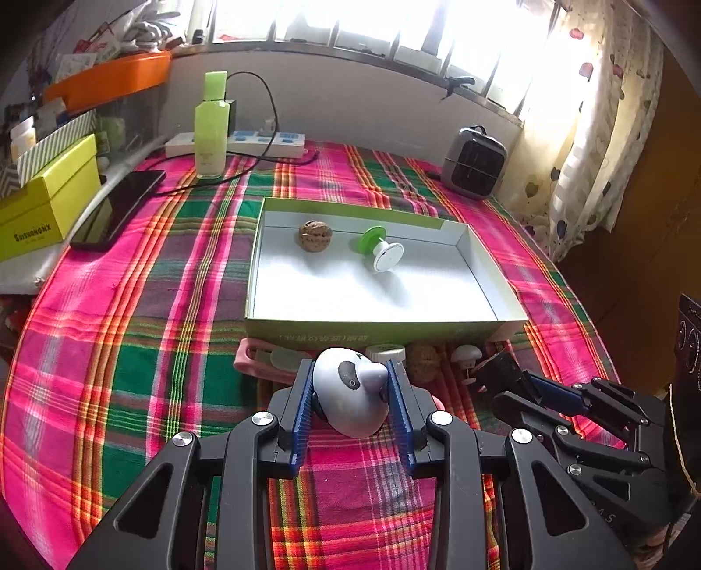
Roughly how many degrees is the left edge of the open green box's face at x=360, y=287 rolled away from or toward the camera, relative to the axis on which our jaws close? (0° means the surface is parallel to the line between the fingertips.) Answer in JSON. {"direction": "toward", "degrees": 12}
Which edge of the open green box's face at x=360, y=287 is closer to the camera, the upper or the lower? Lower.
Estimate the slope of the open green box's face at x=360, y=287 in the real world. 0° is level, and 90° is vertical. 1 degree.
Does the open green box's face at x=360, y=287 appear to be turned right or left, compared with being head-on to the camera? Right.
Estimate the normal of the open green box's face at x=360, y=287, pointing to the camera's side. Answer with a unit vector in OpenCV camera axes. [0.23, -0.66, -0.71]
